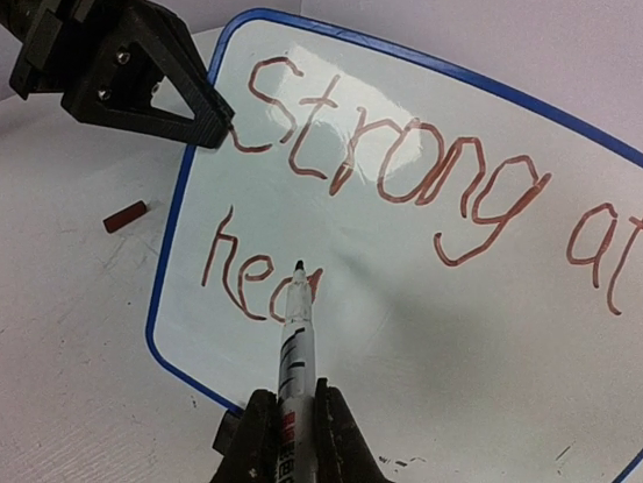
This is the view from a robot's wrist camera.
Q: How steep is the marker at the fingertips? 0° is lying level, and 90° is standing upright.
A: 22°
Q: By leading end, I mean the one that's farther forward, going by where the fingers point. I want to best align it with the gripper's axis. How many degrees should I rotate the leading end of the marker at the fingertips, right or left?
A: turn it left by 1°
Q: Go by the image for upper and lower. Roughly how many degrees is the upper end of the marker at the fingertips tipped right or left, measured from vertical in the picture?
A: right by 1°
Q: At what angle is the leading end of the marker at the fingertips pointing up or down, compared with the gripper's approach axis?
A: down by 3°
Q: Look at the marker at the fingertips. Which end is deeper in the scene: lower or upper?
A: the upper end
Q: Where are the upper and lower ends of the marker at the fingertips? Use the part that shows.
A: (299,261) and (295,482)
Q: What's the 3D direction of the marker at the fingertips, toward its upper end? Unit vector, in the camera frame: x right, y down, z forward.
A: x=-0.04, y=-0.48, z=0.88
